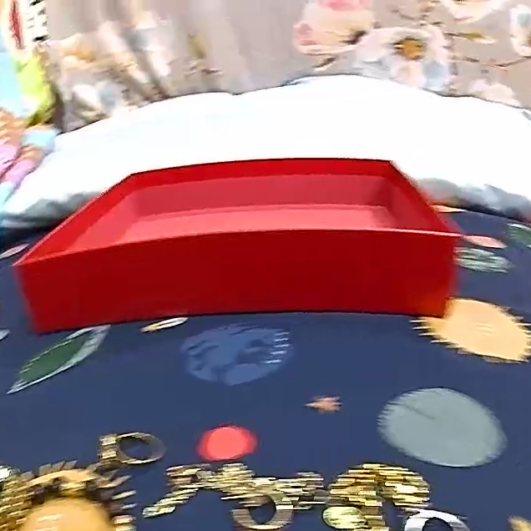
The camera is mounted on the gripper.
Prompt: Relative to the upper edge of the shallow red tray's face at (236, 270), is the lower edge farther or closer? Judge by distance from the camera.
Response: Farther

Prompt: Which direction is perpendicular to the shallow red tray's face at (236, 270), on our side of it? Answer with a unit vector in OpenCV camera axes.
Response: [-0.06, 0.40, -0.91]

